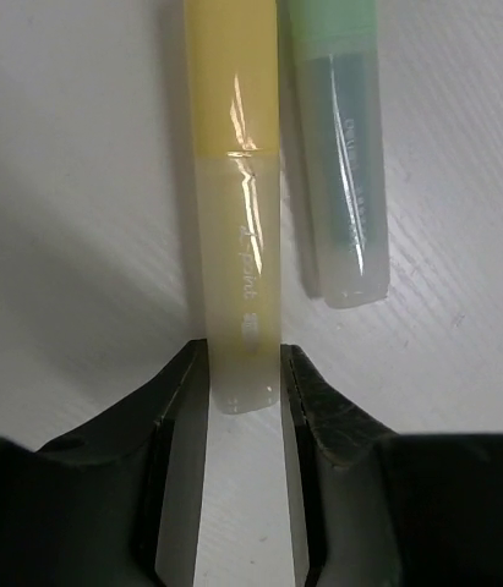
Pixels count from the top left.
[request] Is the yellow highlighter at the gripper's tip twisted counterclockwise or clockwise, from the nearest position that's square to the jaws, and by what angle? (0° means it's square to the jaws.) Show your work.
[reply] Ends: upper 229,0; lower 248,412
Axis, lower to upper (right, down, forward): (-0.04, -0.95, -0.31)
Fingers: (0.01, -0.77, 0.64)
Result: 1 deg counterclockwise.
